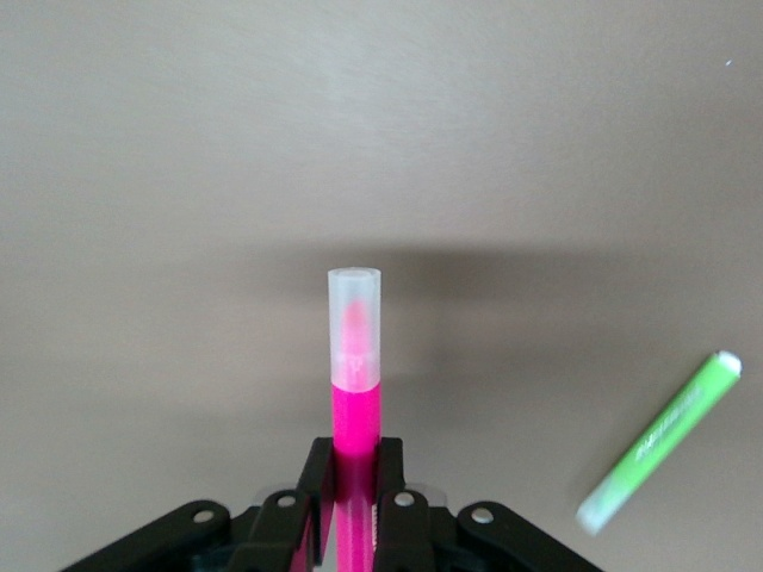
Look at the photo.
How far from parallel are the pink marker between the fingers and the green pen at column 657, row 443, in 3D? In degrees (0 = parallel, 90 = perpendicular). 31 deg
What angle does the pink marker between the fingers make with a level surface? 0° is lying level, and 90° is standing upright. 7 deg
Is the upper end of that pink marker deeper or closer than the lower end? Closer
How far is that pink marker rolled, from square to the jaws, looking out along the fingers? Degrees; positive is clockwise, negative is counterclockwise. 2
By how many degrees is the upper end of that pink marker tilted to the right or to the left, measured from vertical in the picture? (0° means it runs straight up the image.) 0 deg
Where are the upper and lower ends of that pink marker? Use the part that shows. column 355, row 268 and column 354, row 571
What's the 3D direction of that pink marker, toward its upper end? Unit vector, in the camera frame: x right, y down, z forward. [0.01, -0.99, -0.13]
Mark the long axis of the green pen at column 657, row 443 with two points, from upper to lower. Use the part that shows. column 734, row 355 and column 583, row 527
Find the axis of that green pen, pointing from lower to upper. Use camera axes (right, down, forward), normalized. [0.50, -0.83, -0.25]
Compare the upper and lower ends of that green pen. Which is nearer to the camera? The upper end
